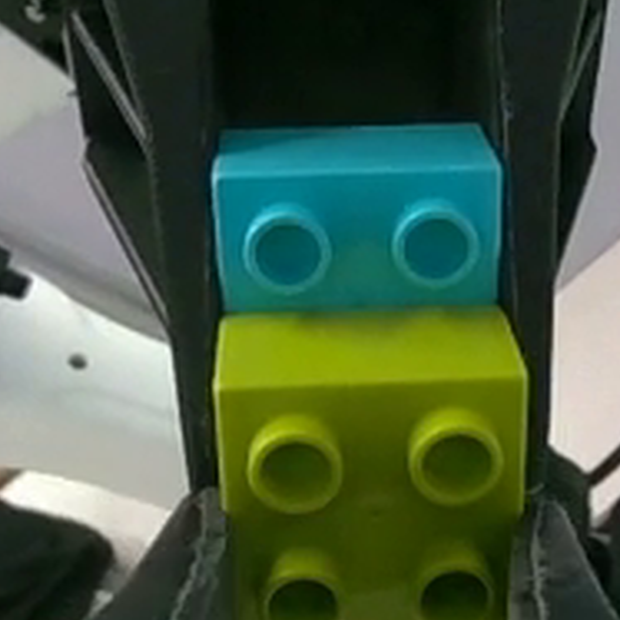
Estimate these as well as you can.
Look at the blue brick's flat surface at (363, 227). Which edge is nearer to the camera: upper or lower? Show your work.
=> Normal (right, down, forward): [-0.04, 0.23, -0.97]
Result: upper
